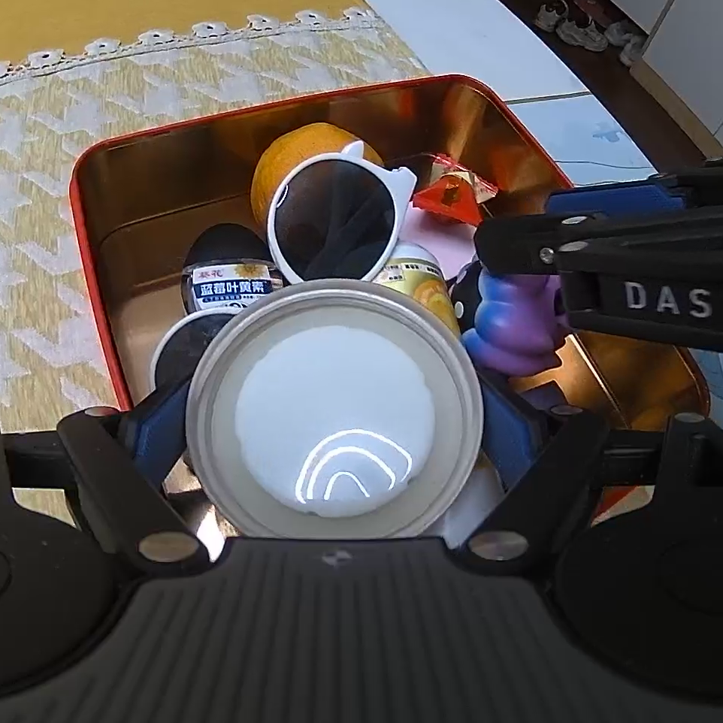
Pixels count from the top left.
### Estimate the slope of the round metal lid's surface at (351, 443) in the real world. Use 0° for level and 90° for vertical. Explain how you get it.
Normal (right, down, forward): [-0.01, -0.41, -0.91]
Up: [0.21, -0.39, -0.90]
Result: 13°

